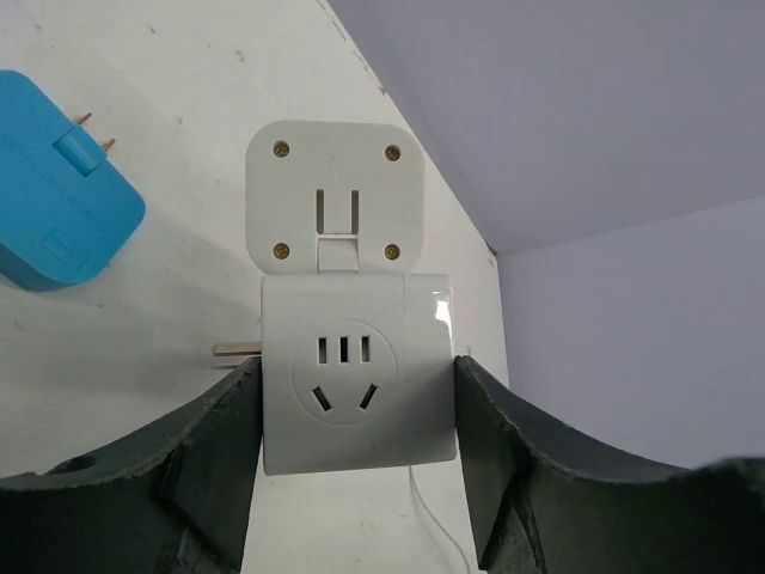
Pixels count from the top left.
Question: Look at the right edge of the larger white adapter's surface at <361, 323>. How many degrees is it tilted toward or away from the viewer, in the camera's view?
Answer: Away from the viewer by 7°

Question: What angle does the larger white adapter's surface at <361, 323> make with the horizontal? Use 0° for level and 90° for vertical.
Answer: 54°

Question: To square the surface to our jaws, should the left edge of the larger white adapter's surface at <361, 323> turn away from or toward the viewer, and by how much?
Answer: Turn it away from the viewer by 9°

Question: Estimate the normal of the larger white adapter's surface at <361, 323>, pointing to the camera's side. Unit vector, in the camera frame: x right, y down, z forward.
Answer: (0.16, -0.11, -0.98)

